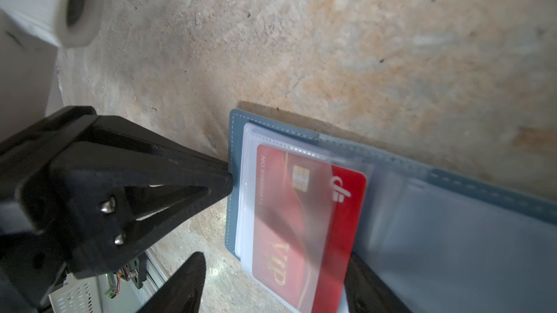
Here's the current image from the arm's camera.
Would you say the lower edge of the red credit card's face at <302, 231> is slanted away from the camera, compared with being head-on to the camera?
Yes.

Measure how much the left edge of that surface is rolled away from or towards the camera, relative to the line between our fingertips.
Away by 34°.

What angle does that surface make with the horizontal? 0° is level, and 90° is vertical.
2°.

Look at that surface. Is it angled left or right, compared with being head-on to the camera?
Left.

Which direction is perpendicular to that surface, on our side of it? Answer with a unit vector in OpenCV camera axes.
(-0.51, 0.22, -0.83)

